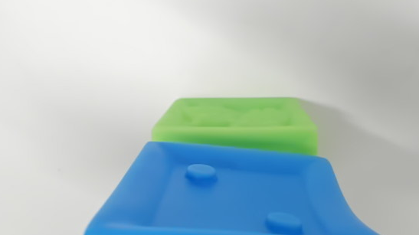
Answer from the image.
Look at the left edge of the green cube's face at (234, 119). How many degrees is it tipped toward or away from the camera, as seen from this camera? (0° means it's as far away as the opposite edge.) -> Away from the camera by 1°.
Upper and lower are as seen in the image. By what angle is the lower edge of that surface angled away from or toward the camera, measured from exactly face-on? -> Toward the camera by 76°.
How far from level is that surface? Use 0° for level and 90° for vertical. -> 89°.
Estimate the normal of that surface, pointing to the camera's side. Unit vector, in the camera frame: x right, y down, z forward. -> x=-0.02, y=-0.97, z=-0.24
